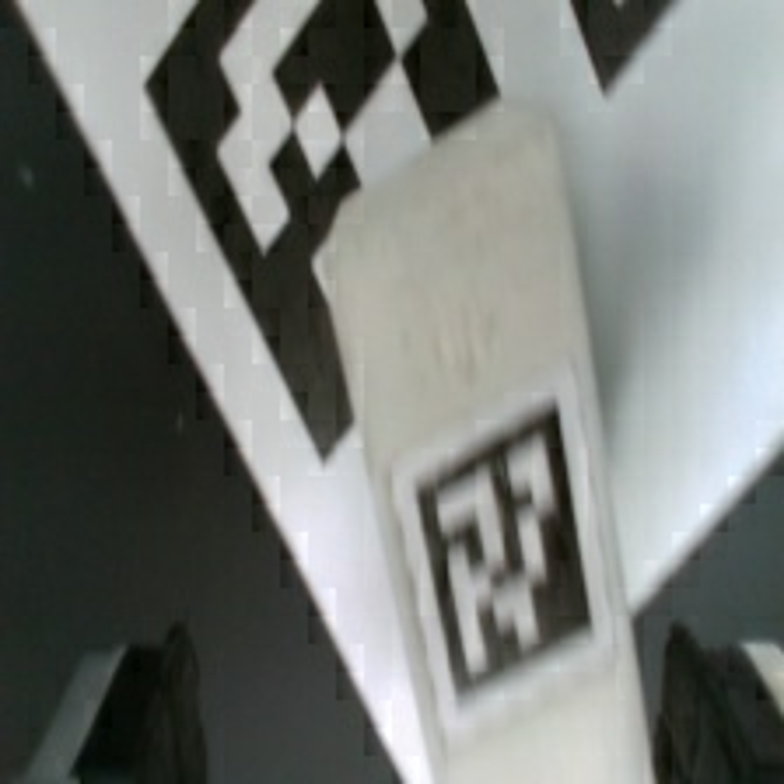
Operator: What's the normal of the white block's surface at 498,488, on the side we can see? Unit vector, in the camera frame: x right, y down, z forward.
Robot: [-0.01, 0.26, -0.96]
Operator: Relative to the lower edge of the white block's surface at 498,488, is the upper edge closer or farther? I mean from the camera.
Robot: closer
